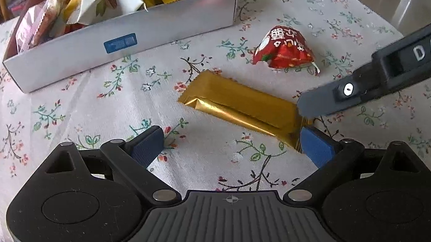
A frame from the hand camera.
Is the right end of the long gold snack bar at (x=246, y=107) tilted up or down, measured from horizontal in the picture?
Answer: down
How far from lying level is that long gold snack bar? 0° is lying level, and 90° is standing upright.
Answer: 2 degrees
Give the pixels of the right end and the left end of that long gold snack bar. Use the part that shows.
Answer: (x=308, y=131) and (x=185, y=82)
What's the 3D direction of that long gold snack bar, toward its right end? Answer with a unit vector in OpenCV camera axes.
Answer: (0.90, 0.39, -0.19)
